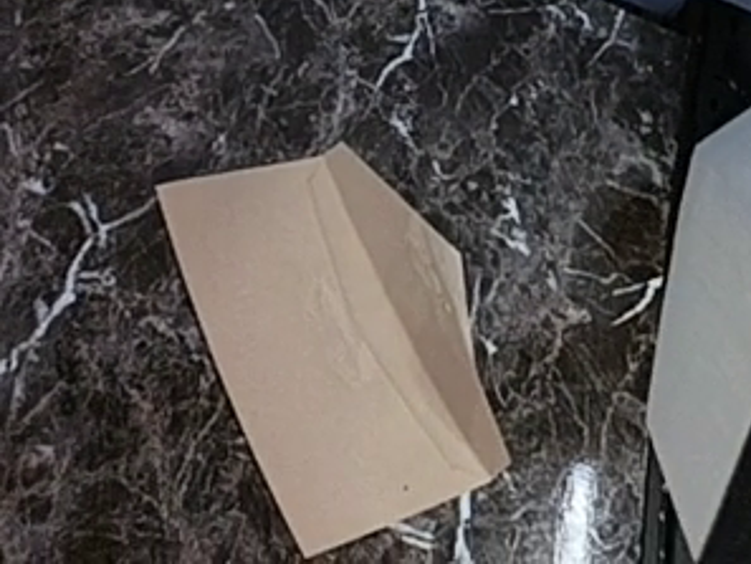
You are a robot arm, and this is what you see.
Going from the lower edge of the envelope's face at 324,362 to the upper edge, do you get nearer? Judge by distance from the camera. no
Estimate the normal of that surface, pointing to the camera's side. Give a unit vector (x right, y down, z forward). [0.15, -0.48, -0.87]
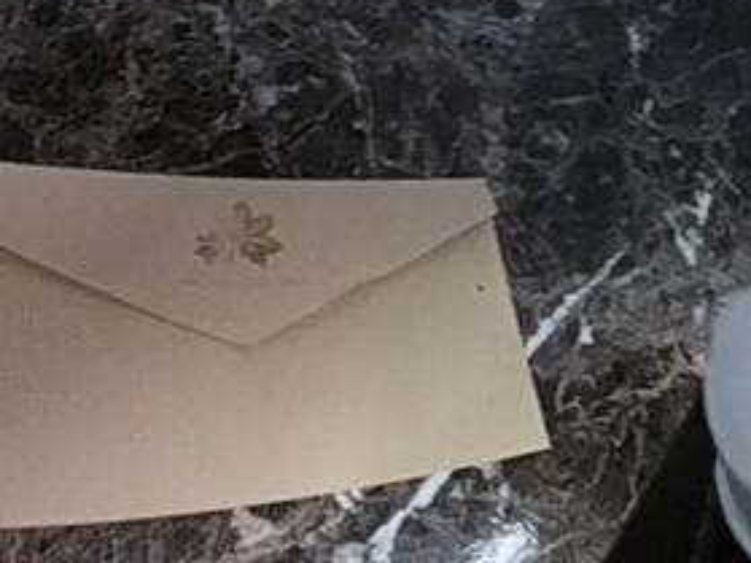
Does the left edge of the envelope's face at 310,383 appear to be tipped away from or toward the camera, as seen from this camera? toward
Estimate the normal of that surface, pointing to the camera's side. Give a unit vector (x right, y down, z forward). [0.39, -0.22, -0.90]
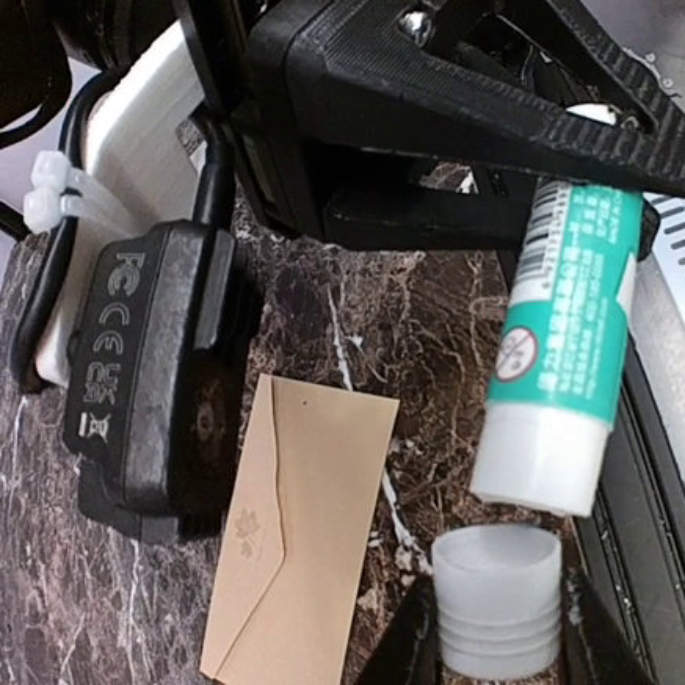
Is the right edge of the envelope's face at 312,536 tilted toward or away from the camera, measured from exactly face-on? toward
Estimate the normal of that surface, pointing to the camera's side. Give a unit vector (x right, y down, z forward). [-0.50, -0.32, -0.81]
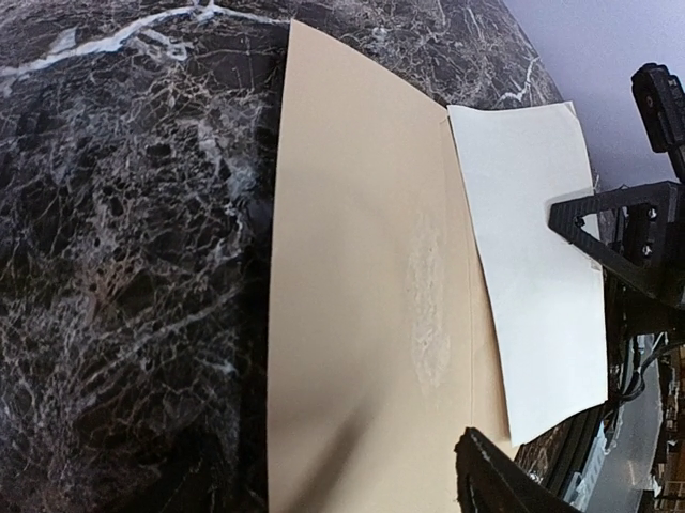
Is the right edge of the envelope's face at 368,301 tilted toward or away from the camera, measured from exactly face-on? away
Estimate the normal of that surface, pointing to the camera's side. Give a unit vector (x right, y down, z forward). [0.58, -0.18, -0.79]
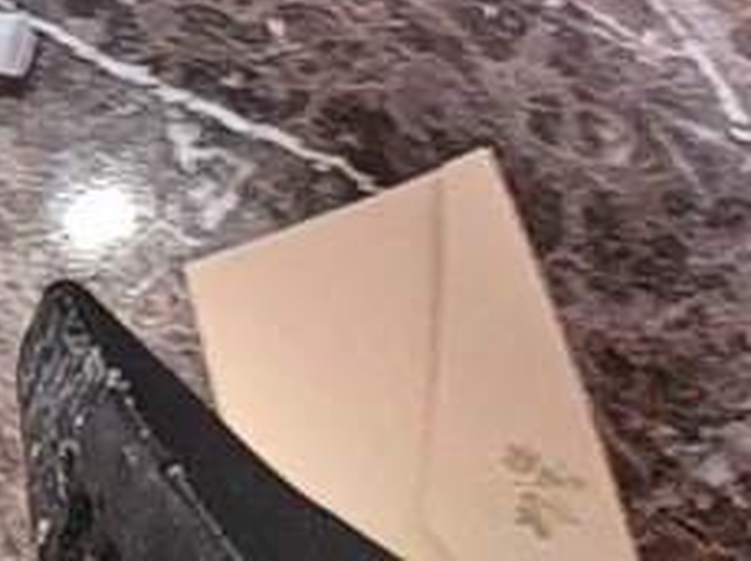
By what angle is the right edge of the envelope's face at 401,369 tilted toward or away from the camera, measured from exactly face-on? 2° away
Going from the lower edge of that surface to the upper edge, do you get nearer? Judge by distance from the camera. no
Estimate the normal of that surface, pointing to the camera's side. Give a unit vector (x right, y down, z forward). [0.01, -0.34, -0.94]
